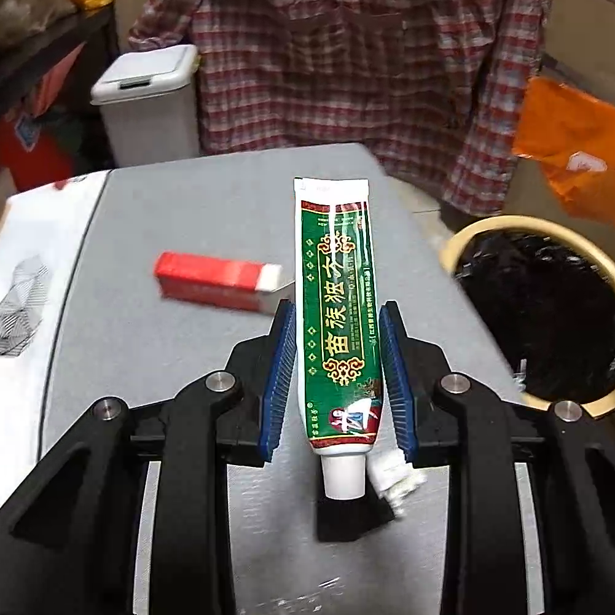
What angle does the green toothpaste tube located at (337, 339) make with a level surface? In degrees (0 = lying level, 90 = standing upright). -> 21 degrees
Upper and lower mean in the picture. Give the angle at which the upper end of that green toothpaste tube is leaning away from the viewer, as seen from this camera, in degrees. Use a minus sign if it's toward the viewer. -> 11
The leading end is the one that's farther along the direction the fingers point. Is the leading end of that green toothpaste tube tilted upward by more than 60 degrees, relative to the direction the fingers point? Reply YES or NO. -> NO
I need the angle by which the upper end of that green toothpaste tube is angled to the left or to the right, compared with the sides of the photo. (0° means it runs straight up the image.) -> 3 degrees left
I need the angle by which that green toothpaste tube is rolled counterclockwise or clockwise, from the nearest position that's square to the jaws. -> 4 degrees CCW
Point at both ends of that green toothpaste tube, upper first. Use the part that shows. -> (328, 177) and (347, 499)
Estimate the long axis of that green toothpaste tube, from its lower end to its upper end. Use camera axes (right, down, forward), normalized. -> (-0.03, -0.97, 0.24)
